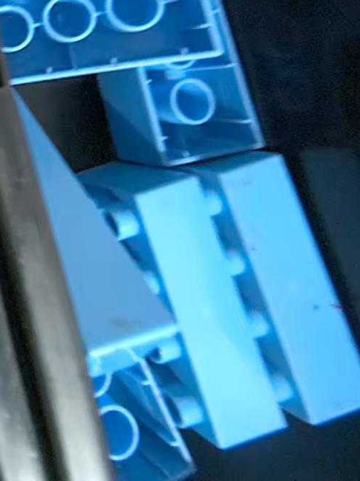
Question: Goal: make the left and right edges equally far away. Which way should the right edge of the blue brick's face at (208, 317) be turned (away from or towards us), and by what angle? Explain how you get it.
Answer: Normal (right, down, forward): [0.63, 0.17, -0.76]
Result: Turn it towards us by 41 degrees

